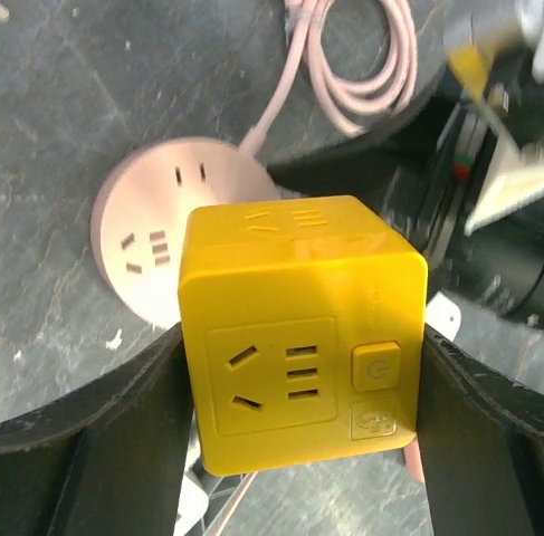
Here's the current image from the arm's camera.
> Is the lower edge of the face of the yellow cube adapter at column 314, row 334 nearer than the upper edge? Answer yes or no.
No.
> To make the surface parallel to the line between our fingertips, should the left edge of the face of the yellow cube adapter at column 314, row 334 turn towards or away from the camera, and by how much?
Turn it 11° away from the camera.
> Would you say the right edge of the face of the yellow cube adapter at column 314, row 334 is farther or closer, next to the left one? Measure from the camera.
Farther.
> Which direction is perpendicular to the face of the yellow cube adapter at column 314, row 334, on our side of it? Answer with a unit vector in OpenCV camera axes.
(0.12, 0.35, -0.93)
